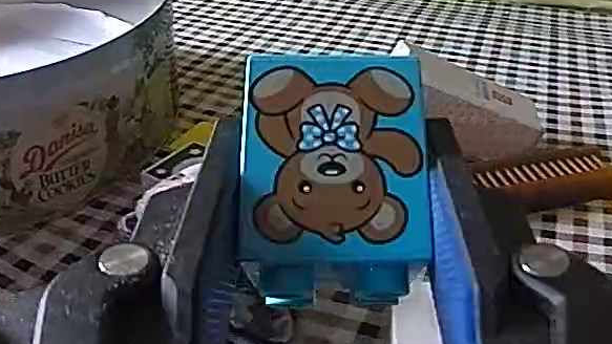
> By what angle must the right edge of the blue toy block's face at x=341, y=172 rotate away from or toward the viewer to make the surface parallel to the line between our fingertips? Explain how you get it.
Normal (right, down, forward): [-0.04, -0.31, -0.95]
Line between the fingertips: [1.00, 0.01, -0.03]
Result: turn it 1° away from the viewer
